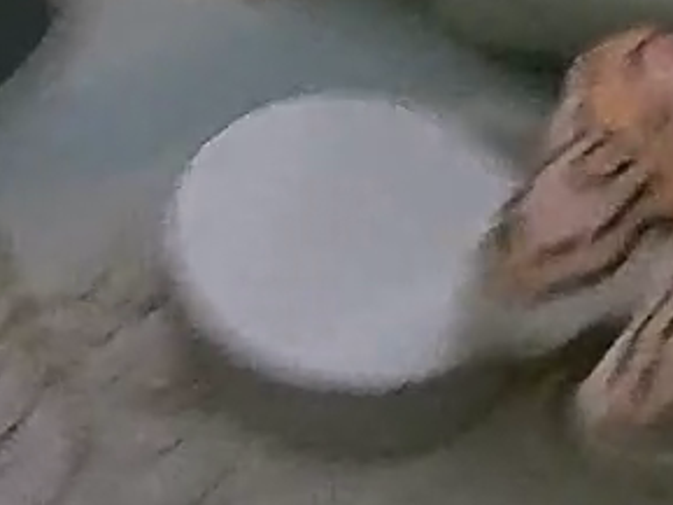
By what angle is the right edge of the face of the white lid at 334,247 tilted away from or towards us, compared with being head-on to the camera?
away by 4 degrees

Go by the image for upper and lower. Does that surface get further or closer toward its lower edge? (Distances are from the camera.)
closer

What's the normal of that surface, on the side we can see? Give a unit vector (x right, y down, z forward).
[0.06, -0.63, -0.78]

